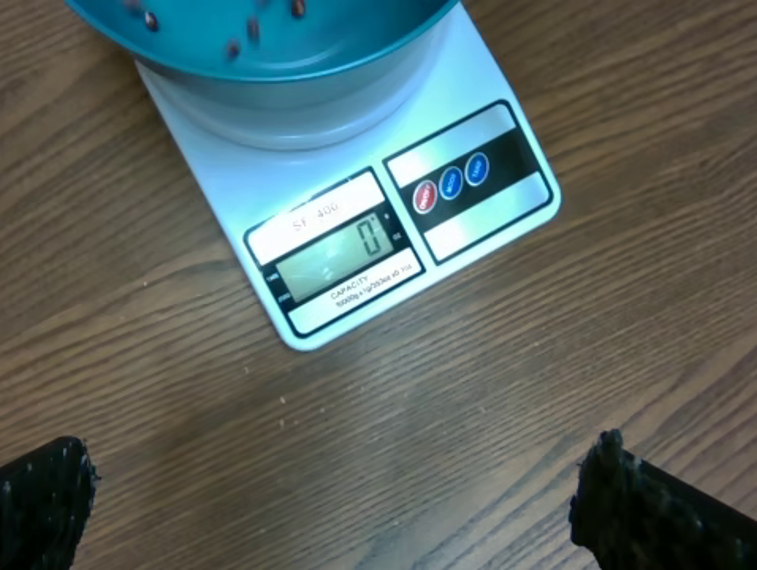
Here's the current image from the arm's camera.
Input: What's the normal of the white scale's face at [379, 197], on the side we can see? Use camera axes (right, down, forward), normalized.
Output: x=0.17, y=0.01, z=-0.99
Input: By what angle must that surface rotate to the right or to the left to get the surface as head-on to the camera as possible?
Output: Turn it left by 10°.
